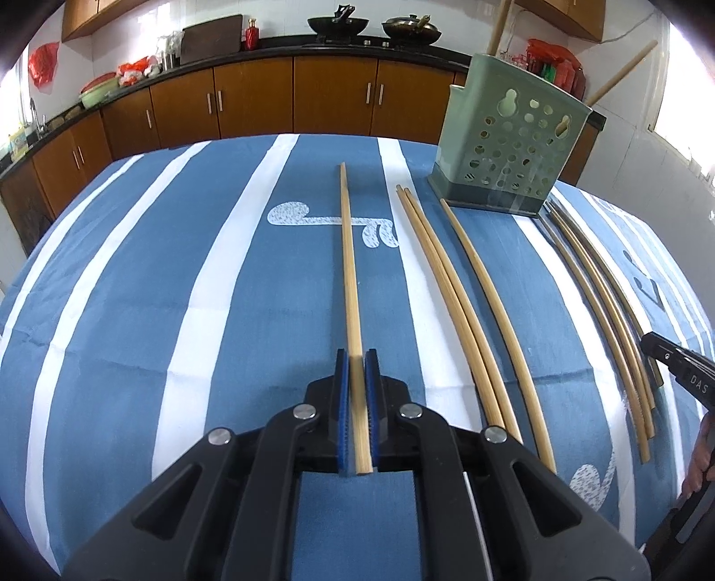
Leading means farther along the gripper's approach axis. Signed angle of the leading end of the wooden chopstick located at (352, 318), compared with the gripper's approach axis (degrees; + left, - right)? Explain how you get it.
Ends: upper (342, 162); lower (364, 473)
Axis, lower to upper (right, down, forward): [-0.07, -0.76, 0.64]
Fingers: [-0.01, -0.26, 0.97]
Result: 4

